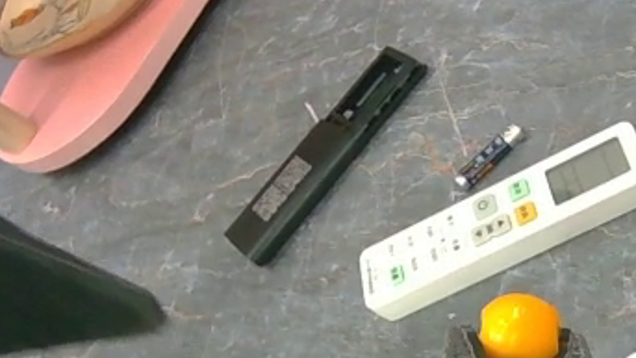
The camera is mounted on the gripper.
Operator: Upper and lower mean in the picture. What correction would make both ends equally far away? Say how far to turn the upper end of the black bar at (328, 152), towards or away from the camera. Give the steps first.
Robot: Ends: upper (411, 53); lower (243, 254)
Axis, lower to upper (right, down, forward): x=0.63, y=-0.77, z=0.09
Result: Turn it 7° towards the camera.
